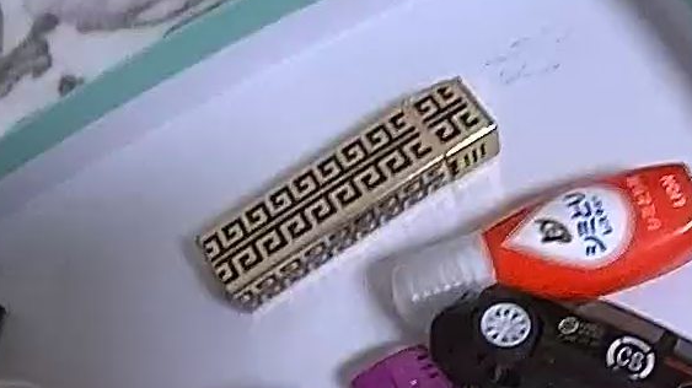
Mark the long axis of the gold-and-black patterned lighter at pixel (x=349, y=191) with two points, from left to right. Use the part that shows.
(x=216, y=281) and (x=483, y=104)
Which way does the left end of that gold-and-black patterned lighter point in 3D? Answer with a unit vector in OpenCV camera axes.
[-0.83, 0.56, 0.01]
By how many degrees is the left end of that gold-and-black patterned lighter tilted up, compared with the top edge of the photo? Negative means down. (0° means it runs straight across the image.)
-34
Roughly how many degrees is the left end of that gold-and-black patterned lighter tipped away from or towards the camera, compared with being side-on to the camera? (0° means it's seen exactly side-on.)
0°
